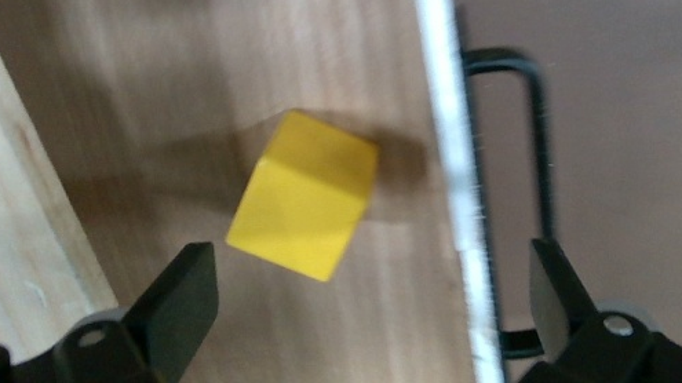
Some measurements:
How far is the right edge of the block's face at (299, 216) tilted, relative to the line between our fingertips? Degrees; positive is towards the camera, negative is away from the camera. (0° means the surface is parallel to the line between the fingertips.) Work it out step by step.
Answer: Normal (right, down, forward): (-0.12, 0.46, -0.88)
Line between the fingertips: (0.99, 0.00, -0.12)
Result: 1
